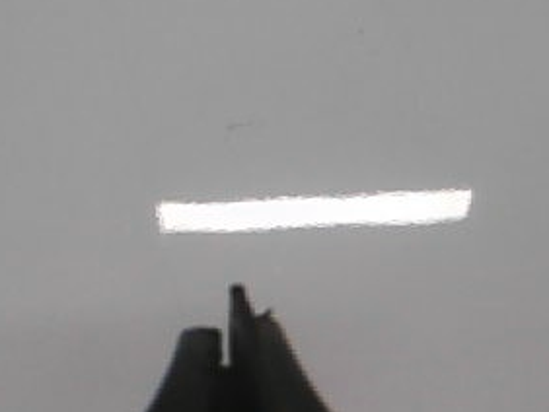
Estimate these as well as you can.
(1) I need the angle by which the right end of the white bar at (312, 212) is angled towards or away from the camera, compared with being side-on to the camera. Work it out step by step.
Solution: Ends: right (472, 205); left (156, 219)
Axis, left to right (right, down, forward): [1.00, -0.05, 0.03]
Result: away by 4°
